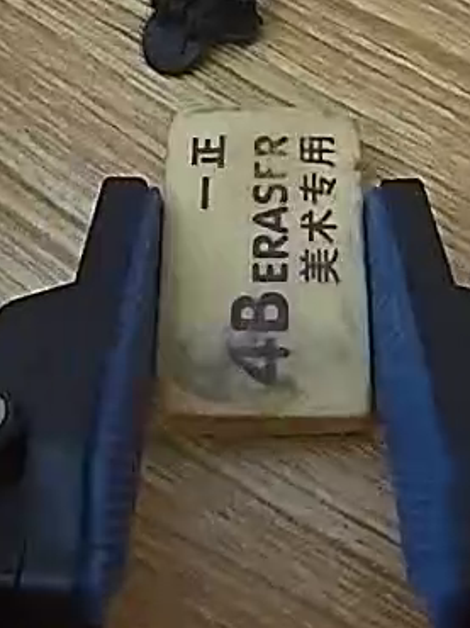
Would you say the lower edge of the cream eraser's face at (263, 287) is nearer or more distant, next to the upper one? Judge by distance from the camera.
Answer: nearer
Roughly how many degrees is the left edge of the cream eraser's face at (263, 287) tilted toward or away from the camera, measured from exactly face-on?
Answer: 1 deg away
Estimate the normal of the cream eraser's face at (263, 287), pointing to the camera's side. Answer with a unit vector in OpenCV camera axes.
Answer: (-0.04, -0.29, -0.96)
